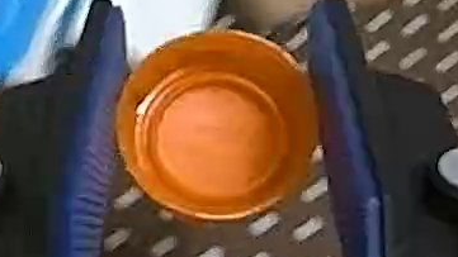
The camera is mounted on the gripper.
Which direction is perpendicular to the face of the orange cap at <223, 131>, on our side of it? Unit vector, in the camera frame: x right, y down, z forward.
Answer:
x=0.10, y=-0.19, z=-0.98
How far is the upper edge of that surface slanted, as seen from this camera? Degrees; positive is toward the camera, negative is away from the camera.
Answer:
-11
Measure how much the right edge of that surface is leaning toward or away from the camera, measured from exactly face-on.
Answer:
6 degrees away.
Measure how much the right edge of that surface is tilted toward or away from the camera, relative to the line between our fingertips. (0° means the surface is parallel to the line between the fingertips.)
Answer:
4 degrees away.
